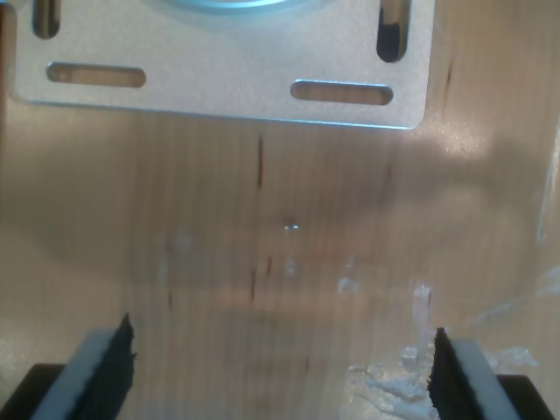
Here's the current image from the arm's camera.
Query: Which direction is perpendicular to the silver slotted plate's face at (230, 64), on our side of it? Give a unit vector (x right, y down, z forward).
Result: x=-0.05, y=0.13, z=-0.99
